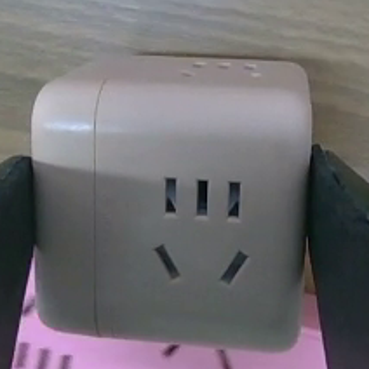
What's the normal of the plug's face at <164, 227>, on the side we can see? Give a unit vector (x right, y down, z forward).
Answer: x=-0.14, y=0.29, z=-0.95
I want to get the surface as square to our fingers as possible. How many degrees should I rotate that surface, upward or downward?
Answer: turn it 42 degrees down
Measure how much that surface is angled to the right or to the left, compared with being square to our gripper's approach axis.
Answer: 9 degrees left
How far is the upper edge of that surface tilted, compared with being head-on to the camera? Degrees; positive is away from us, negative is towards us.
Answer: -21
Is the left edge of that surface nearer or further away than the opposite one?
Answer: further away
